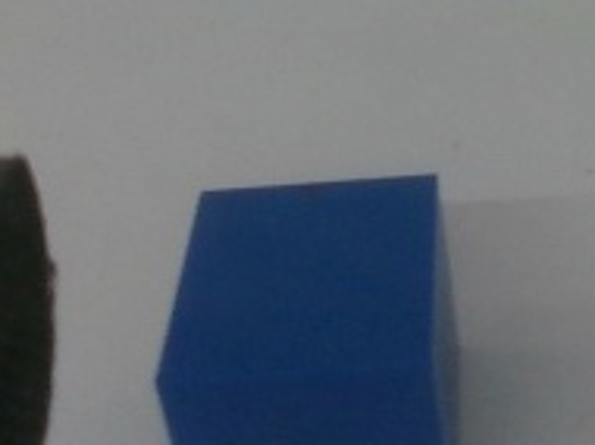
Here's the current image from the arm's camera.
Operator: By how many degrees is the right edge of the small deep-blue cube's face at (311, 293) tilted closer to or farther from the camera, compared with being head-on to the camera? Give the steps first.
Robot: Normal (right, down, forward): [-0.20, -0.69, -0.69]
Result: Closer to the camera by 15 deg
